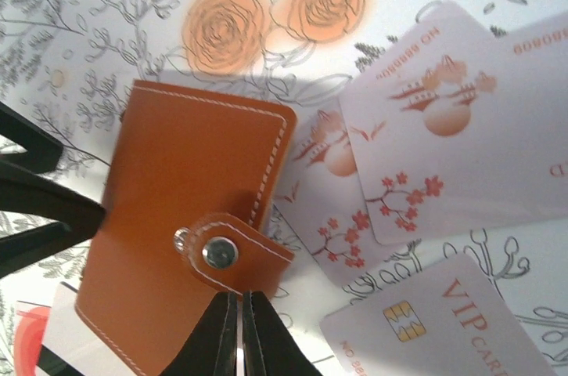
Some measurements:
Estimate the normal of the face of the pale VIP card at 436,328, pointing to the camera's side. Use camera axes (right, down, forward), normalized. [-0.26, -0.01, -0.96]
